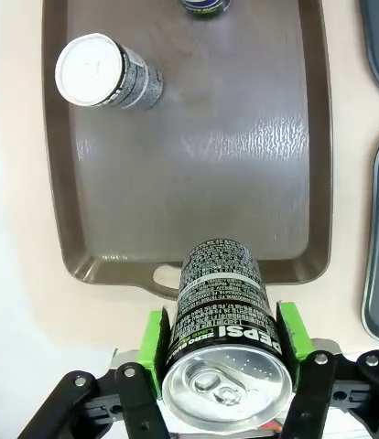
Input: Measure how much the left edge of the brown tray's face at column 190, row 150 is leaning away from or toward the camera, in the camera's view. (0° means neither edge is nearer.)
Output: Away by 9°
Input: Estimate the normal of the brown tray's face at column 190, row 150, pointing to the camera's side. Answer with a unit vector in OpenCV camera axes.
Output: (-0.16, 0.26, -0.95)
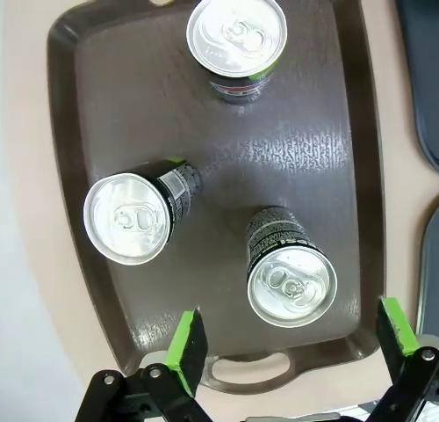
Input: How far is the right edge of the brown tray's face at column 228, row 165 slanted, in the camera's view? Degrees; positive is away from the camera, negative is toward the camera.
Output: -3
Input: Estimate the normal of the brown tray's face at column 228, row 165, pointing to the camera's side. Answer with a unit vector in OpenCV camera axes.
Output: (-0.08, 0.22, -0.97)
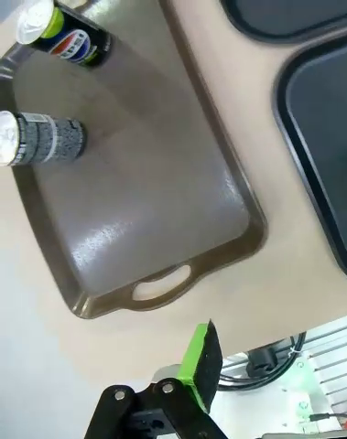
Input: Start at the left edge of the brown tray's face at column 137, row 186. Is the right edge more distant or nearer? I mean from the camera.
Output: Nearer
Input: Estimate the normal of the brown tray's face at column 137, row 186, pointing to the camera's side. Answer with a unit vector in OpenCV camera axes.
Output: (-0.38, 0.18, -0.91)
